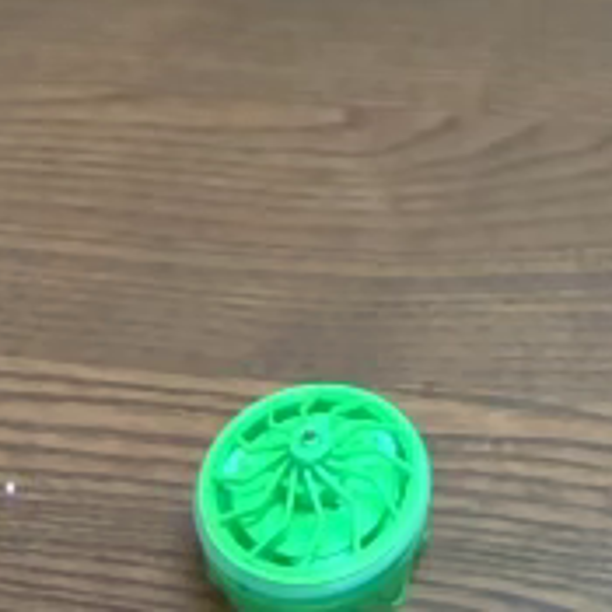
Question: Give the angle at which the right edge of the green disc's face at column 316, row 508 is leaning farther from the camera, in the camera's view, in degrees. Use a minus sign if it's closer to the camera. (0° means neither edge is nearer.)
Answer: -4

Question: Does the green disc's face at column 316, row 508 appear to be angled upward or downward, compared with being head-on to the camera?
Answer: up

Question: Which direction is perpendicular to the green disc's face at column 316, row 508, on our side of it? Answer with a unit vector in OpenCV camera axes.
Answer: [-0.06, -0.67, -0.74]

